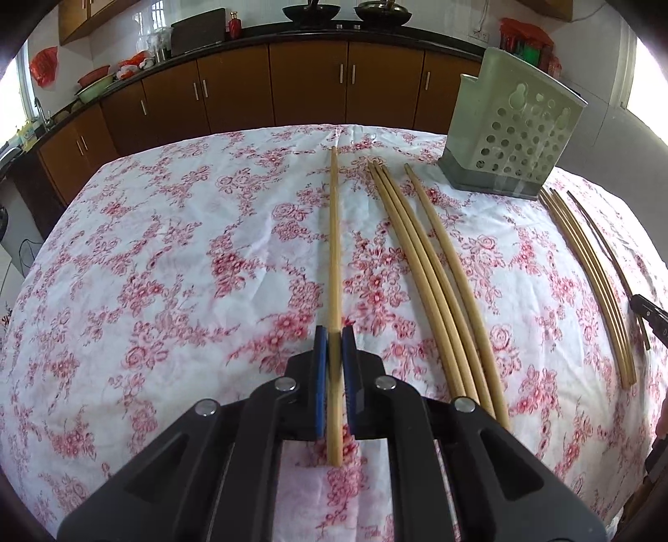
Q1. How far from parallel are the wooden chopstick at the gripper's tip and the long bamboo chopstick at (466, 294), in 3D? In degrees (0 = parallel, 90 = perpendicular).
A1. 5°

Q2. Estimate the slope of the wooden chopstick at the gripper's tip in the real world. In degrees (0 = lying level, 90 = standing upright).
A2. 0°

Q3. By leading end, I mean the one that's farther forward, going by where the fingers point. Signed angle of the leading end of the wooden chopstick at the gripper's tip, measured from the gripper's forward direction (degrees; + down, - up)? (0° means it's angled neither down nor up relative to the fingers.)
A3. -38

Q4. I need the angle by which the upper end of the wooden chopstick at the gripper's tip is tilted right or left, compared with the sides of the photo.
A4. 0°

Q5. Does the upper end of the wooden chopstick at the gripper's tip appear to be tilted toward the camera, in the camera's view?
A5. no

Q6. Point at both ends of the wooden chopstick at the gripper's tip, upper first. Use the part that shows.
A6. (333, 146) and (335, 466)

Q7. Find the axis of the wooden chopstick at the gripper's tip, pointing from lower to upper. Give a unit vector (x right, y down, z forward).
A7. x=0.00, y=-0.80, z=0.60

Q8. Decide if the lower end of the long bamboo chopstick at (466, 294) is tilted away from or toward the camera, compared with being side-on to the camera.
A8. toward

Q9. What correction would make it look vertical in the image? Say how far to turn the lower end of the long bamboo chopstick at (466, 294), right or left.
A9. turn it left by 20°

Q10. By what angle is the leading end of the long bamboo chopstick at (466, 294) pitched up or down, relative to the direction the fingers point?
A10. up by 39°

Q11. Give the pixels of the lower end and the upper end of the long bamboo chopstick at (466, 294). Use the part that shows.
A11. (503, 431) and (405, 164)

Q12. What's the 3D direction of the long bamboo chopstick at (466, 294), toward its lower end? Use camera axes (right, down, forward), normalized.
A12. x=0.08, y=0.81, z=-0.59

